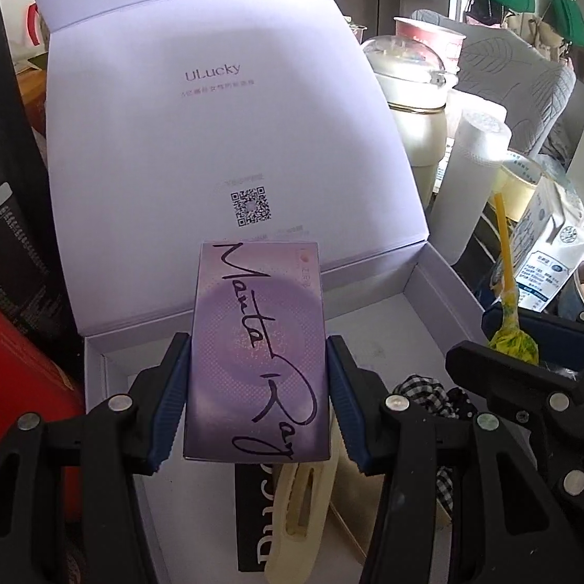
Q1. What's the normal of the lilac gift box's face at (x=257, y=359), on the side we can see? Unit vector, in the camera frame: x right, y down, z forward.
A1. [0.13, -0.44, -0.89]

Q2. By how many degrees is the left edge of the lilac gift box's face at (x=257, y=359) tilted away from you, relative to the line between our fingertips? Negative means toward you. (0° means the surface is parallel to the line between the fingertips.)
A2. -1

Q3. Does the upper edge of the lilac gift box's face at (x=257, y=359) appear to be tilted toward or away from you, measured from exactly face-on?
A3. away from me

